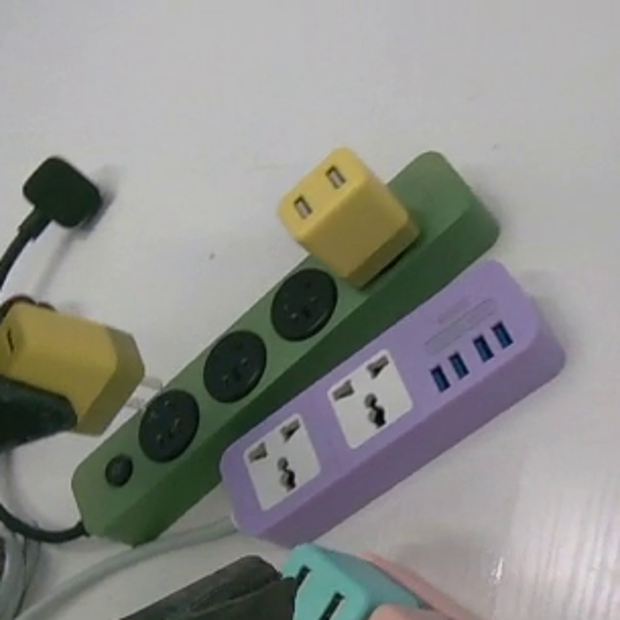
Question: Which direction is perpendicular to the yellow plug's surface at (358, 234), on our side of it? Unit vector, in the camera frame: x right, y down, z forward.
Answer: (0.34, 0.64, -0.70)

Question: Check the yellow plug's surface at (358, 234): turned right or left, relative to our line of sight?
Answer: Right.

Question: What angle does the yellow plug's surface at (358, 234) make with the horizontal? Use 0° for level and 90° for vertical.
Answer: 90 deg.

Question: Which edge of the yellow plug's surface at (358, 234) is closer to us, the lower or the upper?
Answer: Upper.

